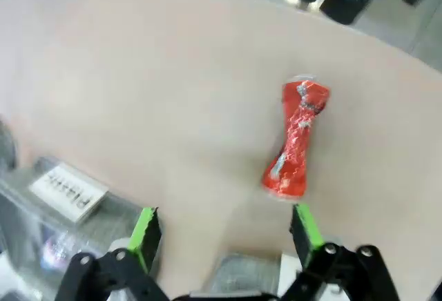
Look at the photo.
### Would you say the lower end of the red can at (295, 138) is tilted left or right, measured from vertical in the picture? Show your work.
Ends: lower (282, 197); upper (306, 79)
Result: Left

